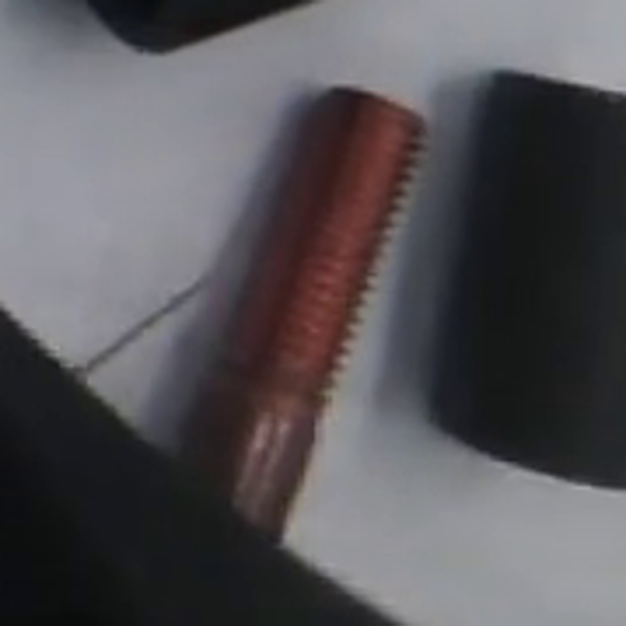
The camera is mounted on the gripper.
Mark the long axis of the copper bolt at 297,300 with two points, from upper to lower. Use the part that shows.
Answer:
371,93 and 222,511
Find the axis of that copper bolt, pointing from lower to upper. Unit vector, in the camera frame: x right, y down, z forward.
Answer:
(0.35, -0.93, 0.12)
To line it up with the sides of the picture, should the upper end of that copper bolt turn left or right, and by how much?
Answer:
Turn it left by 20°
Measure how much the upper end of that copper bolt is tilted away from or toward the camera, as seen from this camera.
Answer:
Away by 7°
